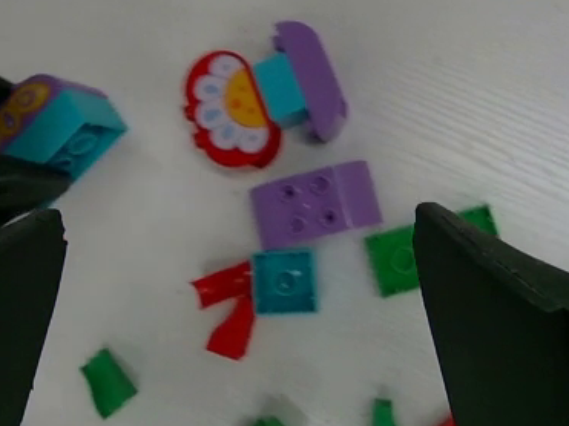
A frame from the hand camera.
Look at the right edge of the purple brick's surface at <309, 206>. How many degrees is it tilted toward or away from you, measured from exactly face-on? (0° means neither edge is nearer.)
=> Toward me by 12°.
